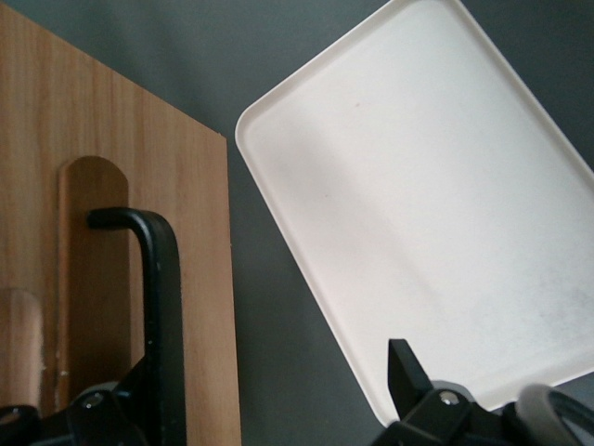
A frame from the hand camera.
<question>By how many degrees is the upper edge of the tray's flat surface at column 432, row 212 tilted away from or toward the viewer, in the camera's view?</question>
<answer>away from the viewer by 5 degrees</answer>
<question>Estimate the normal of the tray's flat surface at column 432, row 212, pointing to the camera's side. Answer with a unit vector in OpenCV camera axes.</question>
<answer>[-0.34, -0.05, -0.94]</answer>
